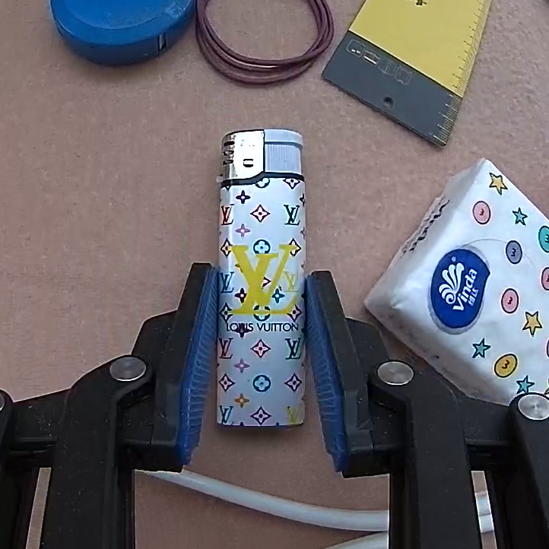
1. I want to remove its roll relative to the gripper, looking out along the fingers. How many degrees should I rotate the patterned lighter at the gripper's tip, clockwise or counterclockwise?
turn it 1° clockwise
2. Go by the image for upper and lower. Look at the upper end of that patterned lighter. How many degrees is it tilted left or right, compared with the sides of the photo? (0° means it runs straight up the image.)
1° left
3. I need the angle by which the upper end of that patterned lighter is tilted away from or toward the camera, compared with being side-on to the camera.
4° away
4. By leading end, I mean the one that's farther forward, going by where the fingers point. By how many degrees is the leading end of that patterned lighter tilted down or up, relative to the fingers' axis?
57° up
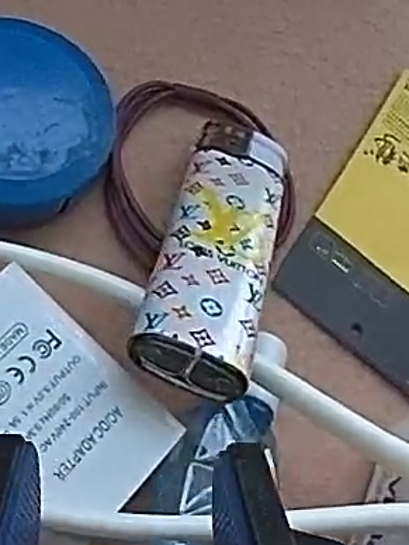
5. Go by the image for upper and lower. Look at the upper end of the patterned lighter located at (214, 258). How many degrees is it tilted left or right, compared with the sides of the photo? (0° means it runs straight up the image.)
14° right
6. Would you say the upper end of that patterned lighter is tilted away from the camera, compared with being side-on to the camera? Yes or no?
yes
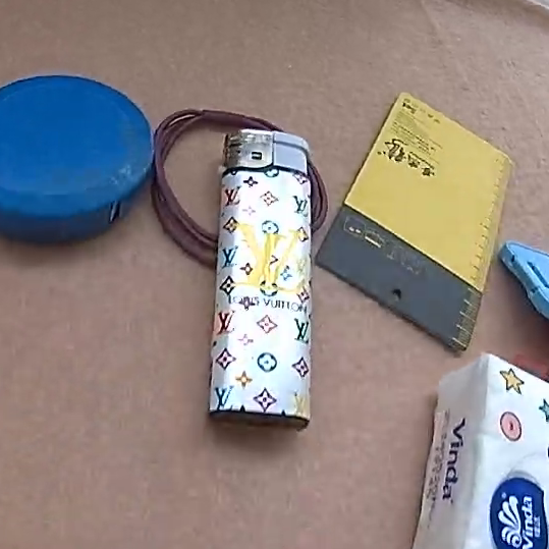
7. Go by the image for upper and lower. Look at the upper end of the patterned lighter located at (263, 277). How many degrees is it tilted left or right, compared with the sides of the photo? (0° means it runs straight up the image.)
2° right
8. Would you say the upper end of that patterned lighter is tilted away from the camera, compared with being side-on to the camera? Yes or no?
yes
